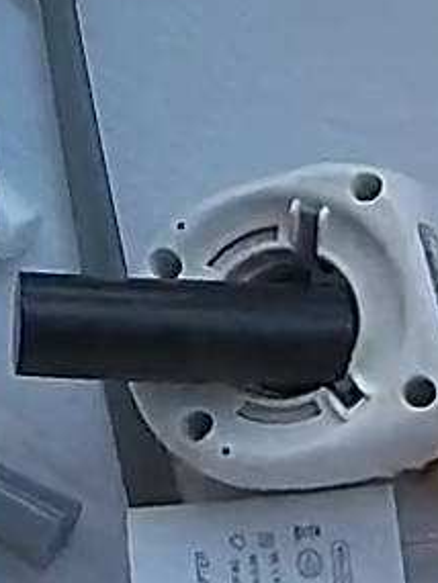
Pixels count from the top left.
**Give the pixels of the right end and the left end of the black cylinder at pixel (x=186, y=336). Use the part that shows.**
(x=357, y=337) and (x=16, y=328)

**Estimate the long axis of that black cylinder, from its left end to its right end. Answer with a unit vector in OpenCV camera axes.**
x=0.94, y=0.03, z=0.34

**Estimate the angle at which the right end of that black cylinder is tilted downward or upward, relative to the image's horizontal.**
2° downward.

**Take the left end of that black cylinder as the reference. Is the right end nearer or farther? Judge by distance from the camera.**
Farther.

